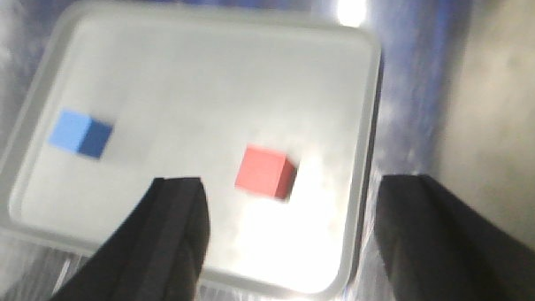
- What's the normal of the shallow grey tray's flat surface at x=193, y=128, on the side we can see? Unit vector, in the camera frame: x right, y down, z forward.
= [-0.26, -0.20, -0.94]
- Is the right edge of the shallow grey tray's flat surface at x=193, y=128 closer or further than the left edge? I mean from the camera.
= closer
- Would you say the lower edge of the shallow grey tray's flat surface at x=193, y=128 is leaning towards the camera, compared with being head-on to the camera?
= yes
